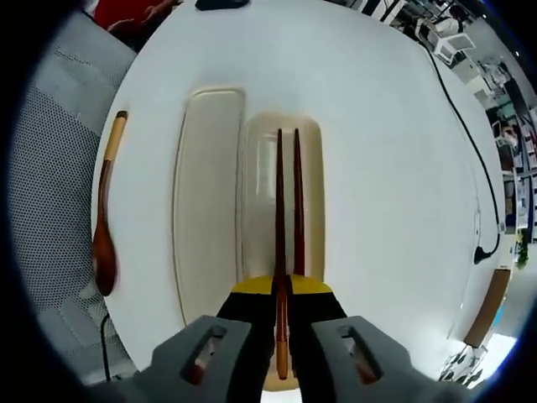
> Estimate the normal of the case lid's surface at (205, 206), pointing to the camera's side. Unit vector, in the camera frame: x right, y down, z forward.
[0.06, -0.08, -1.00]
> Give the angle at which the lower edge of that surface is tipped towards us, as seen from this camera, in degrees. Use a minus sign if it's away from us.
3
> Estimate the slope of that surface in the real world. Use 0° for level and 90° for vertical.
1°
